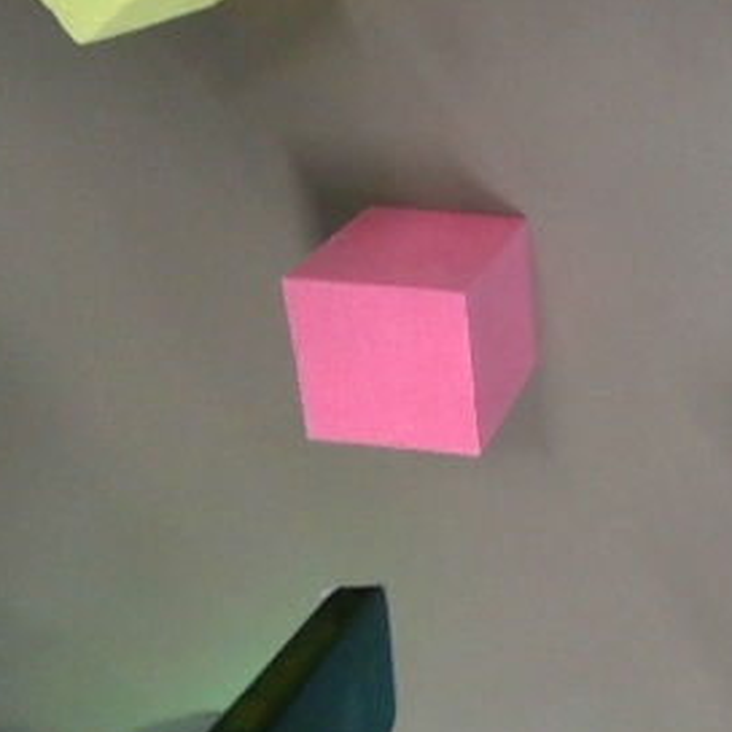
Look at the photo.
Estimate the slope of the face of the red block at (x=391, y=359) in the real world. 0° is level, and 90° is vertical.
1°.
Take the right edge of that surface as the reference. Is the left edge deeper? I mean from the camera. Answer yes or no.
Yes.
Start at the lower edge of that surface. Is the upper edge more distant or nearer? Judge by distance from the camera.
Nearer.
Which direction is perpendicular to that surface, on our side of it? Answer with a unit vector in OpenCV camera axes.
x=-0.43, y=0.47, z=-0.77
